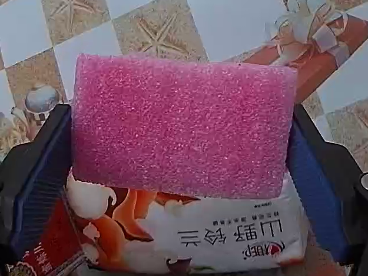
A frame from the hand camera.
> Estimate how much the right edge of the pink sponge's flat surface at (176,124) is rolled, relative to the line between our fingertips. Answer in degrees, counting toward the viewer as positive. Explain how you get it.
Normal (right, down, forward): x=-0.07, y=0.18, z=-0.98
Line between the fingertips: x=1.00, y=0.00, z=0.02
Result: 5
